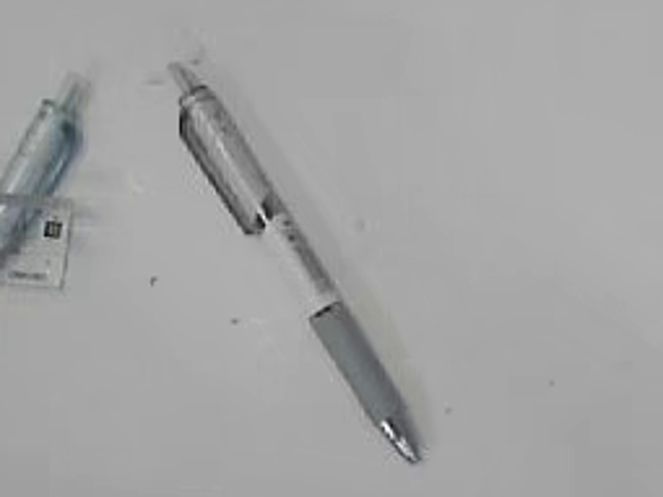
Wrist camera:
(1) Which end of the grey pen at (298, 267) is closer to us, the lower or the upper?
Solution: lower
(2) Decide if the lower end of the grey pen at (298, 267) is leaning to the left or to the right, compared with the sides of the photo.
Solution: right
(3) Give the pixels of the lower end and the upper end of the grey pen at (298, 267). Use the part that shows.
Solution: (422, 458) and (168, 67)
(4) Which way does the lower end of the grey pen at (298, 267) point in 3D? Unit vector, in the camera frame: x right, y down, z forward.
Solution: [0.53, 0.82, -0.24]
